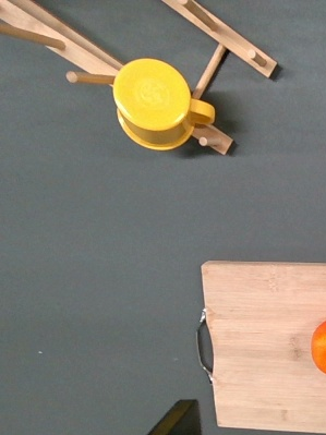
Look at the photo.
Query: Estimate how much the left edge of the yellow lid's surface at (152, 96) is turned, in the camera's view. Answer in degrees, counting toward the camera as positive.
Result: -5
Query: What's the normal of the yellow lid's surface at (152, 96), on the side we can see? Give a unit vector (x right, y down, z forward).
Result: (-0.08, 0.02, -1.00)
